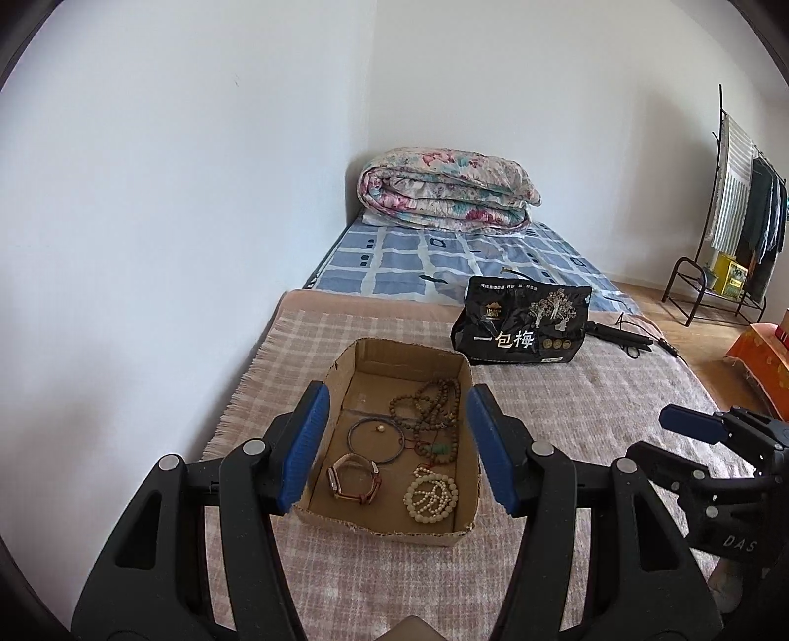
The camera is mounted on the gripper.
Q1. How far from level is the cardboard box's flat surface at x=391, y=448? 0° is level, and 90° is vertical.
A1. 1 degree

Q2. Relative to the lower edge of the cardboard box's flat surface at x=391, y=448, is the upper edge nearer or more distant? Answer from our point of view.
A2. more distant

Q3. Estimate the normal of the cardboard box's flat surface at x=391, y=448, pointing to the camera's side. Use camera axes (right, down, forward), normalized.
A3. (0.06, -0.83, -0.56)

